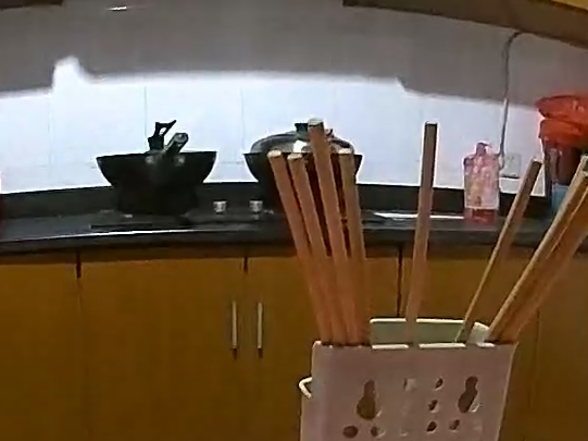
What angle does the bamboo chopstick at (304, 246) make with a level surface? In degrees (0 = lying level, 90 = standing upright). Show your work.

Ends: upper (274, 150); lower (331, 342)
Axis, lower to upper (right, down, forward): [-0.25, -0.83, -0.50]
Up: [0.02, -1.00, -0.05]
Result: 58 deg

